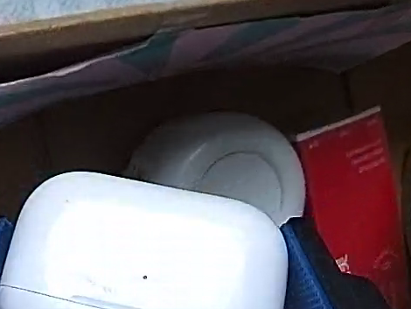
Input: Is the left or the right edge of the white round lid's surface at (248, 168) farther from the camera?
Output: right
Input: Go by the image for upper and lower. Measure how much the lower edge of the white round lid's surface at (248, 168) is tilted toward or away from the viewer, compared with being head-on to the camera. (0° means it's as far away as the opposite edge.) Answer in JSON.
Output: {"direction": "away", "degrees": 3}
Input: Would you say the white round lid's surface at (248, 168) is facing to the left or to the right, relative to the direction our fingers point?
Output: right
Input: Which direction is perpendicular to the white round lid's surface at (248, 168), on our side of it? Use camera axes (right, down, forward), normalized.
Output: (0.41, 0.03, -0.91)
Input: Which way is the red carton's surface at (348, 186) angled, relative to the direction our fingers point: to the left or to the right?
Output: right
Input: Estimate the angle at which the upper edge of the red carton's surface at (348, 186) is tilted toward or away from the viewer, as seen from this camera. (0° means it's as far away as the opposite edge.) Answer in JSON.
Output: {"direction": "toward", "degrees": 3}
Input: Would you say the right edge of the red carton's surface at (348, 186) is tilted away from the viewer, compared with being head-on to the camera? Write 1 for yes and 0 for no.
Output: 1
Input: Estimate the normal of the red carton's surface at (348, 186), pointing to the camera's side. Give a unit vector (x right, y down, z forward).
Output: (0.39, -0.01, -0.92)
